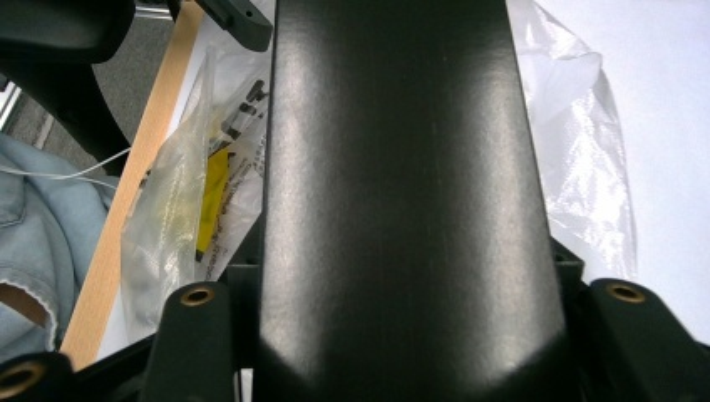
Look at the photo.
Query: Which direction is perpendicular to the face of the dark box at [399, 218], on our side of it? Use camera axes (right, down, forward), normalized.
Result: [0.01, -0.32, -0.95]
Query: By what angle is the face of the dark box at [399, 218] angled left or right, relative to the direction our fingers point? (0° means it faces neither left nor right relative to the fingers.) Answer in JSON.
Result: {"direction": "none", "degrees": 0}
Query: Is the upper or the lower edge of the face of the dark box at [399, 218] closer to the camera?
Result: lower
